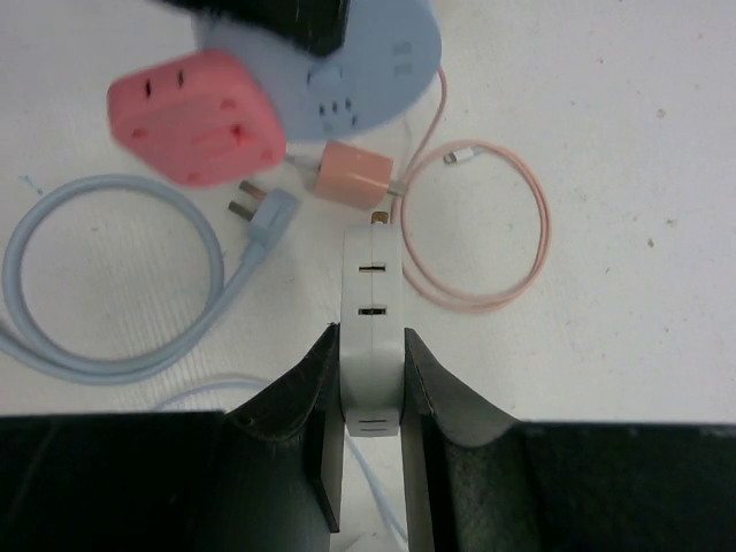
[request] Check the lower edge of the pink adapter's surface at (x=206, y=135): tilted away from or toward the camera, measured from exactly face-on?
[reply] away
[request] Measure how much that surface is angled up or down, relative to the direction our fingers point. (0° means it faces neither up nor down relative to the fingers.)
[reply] down by 23 degrees
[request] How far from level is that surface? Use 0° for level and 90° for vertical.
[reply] 72 degrees
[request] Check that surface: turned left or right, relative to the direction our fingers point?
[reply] right
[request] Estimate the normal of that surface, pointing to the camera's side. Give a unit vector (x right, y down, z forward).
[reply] (0.25, 0.92, -0.30)
